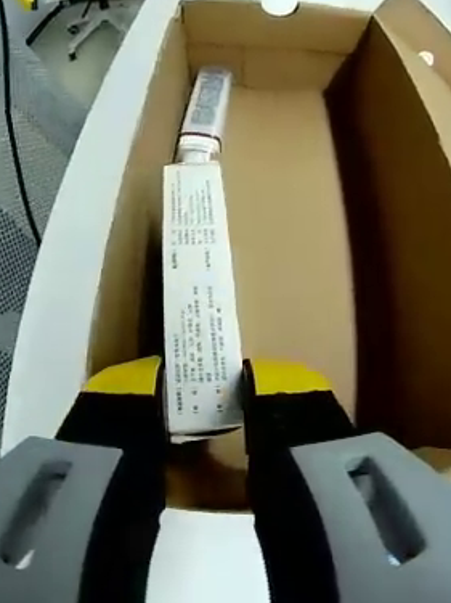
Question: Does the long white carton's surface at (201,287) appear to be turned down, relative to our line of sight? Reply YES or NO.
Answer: NO

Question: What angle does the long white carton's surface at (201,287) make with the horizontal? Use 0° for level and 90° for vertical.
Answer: 6°.

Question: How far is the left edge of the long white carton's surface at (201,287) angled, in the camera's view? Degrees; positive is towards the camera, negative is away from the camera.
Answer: 0

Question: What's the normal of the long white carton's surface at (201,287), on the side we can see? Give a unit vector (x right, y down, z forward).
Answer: (0.06, -0.34, -0.94)

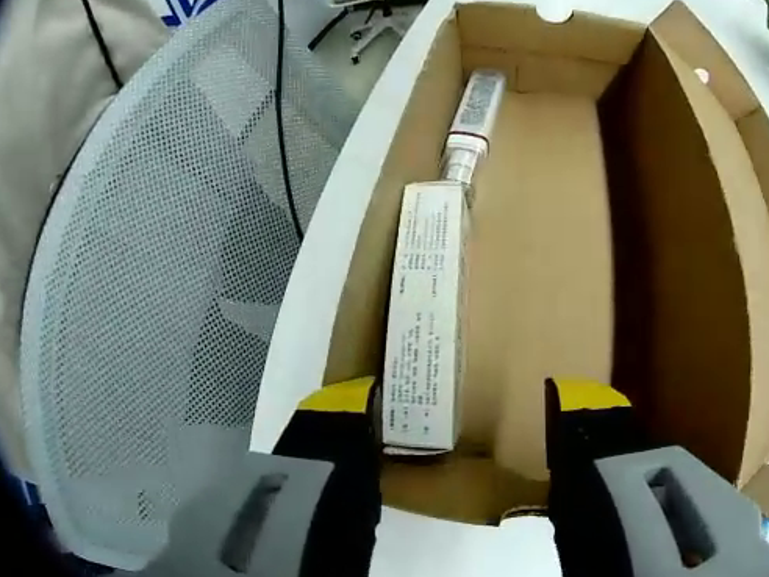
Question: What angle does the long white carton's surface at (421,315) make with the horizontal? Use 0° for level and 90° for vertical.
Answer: 1°.

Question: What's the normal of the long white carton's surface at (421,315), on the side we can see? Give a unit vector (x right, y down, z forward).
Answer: (-0.28, -0.30, -0.91)

